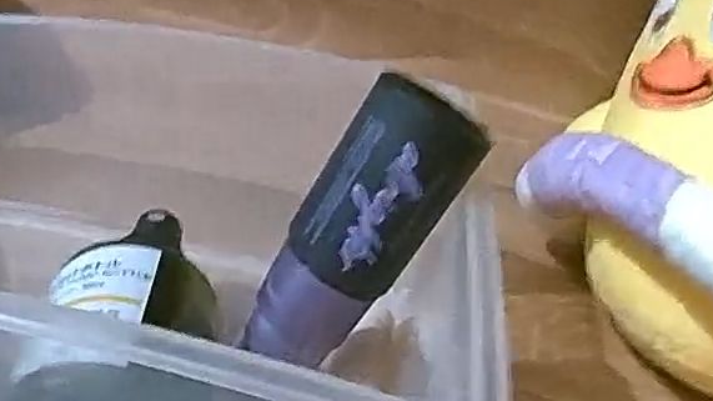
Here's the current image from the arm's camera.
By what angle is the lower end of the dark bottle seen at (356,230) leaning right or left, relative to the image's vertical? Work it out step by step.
Ends: lower (264,363); upper (445,99)
Result: 34 degrees left
